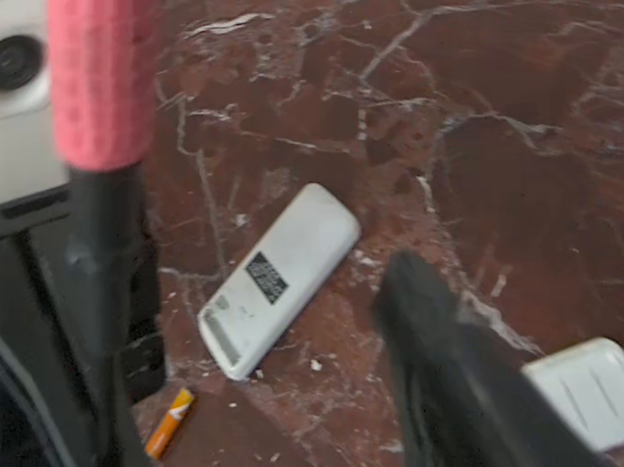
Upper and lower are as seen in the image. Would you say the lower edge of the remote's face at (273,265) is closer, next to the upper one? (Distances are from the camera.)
yes
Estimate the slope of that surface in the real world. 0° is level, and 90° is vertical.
1°
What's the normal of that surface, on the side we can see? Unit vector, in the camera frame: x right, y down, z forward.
(-0.42, -0.41, -0.81)
